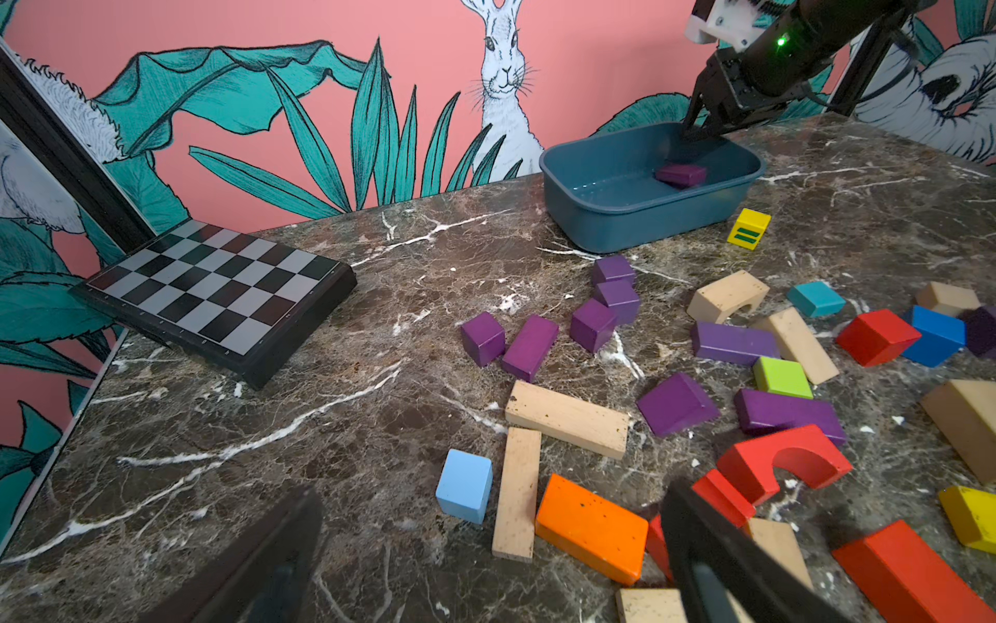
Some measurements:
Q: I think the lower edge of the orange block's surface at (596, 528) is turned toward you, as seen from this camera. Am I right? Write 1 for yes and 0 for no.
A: 1
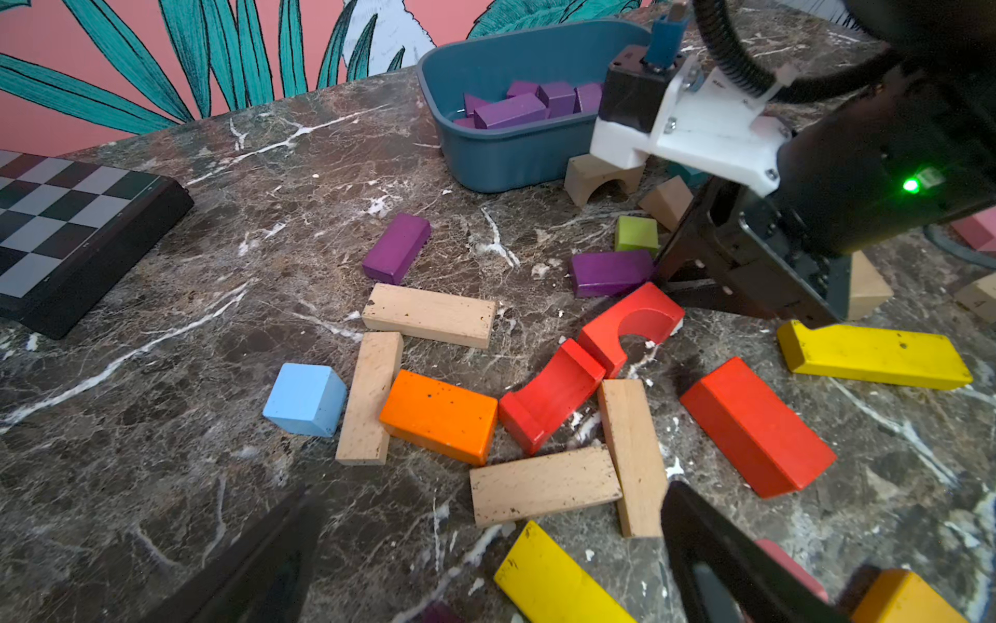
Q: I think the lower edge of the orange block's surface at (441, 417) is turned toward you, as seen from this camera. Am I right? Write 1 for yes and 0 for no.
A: 1
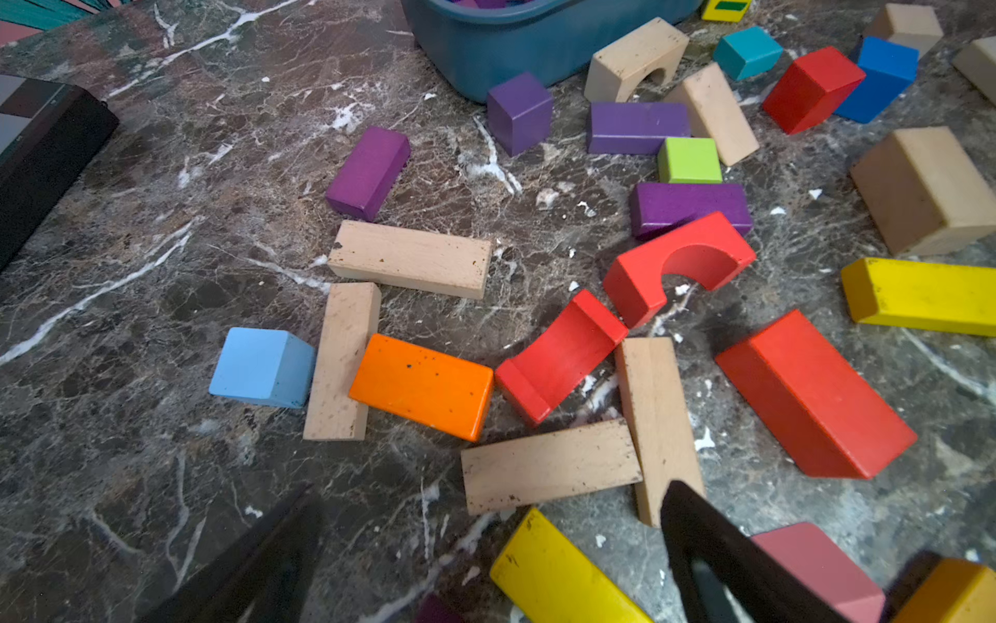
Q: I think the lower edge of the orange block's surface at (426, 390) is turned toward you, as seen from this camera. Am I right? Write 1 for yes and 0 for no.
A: 1
